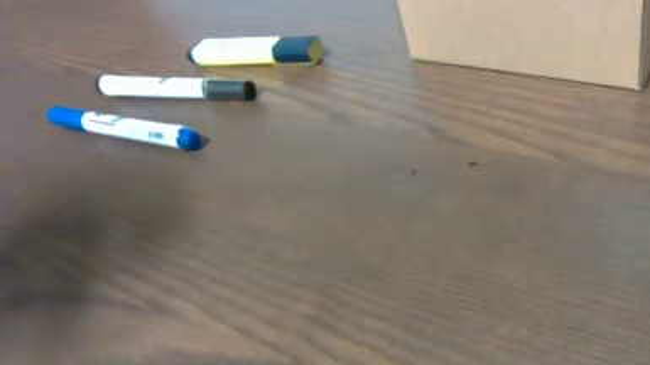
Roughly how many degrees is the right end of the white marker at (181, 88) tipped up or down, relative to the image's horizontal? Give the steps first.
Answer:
Ends: right (255, 90); left (97, 85)
Result: 2° down
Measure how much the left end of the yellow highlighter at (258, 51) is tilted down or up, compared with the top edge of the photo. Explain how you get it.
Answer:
Ends: left (187, 53); right (323, 49)
Result: 2° down
